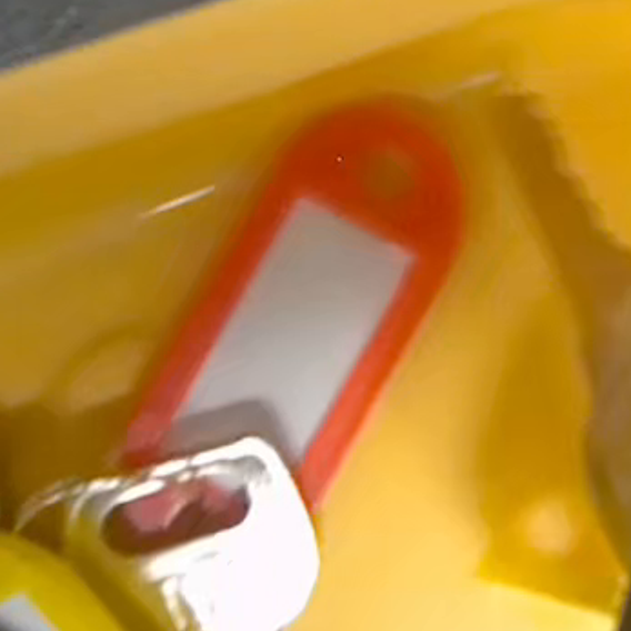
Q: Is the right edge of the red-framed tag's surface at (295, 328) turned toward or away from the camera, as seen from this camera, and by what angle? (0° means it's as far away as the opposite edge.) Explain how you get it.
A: Normal (right, down, forward): (-0.14, 0.36, -0.92)
Result: Toward by 9 degrees
